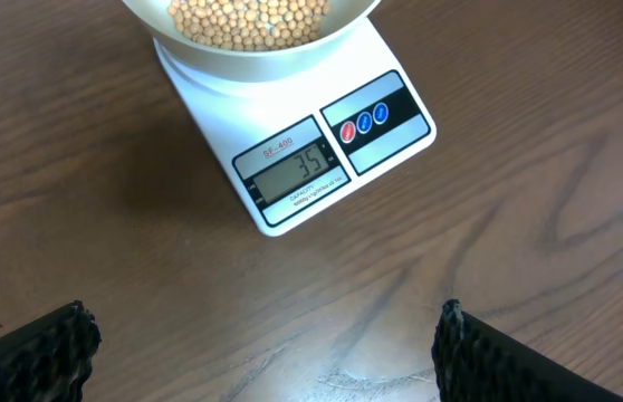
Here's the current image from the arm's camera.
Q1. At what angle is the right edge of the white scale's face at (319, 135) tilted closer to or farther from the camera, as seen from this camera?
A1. 13 deg farther from the camera

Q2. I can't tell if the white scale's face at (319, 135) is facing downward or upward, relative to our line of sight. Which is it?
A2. Upward

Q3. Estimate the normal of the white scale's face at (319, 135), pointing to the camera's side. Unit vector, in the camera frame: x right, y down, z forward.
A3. (0.21, -0.10, -0.97)

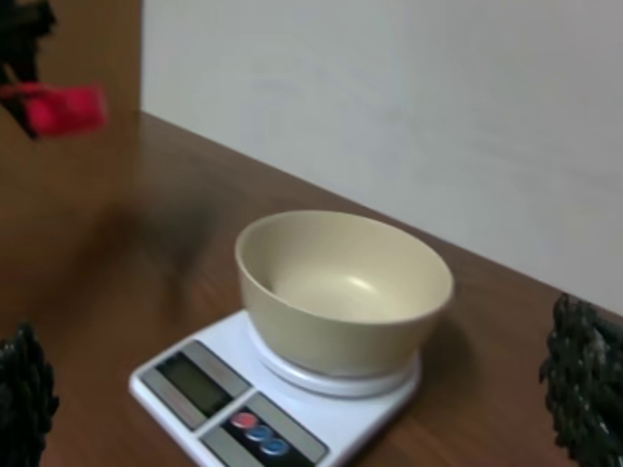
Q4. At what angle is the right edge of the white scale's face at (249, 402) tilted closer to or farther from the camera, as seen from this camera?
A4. 0 deg

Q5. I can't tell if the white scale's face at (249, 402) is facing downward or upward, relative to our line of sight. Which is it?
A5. Upward

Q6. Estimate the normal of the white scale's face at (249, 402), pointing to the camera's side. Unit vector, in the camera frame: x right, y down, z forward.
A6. (0.06, -0.85, -0.52)

